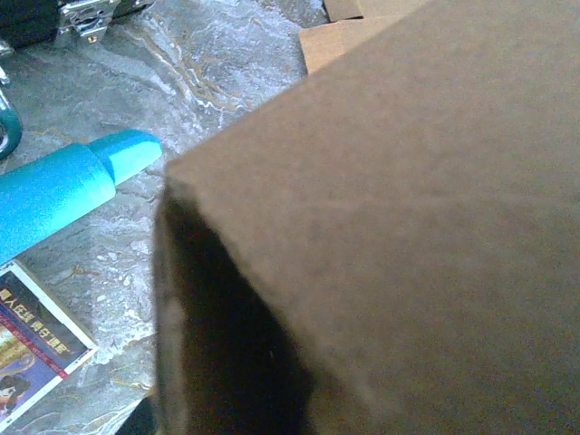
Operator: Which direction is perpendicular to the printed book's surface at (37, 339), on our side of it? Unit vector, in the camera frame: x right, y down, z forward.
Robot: (0.62, -0.01, -0.79)
